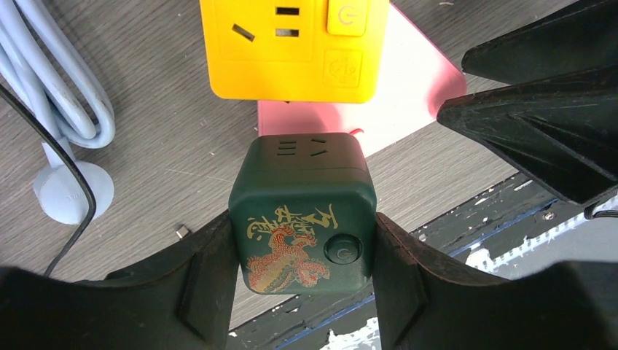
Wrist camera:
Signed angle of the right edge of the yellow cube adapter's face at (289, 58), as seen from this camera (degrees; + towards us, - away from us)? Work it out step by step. Normal (right, down, forward): [0.06, 0.59, -0.80]
Result: -1
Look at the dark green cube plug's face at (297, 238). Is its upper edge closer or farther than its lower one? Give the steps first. Normal (right, down, forward): [0.01, 0.43, -0.90]
Result: closer
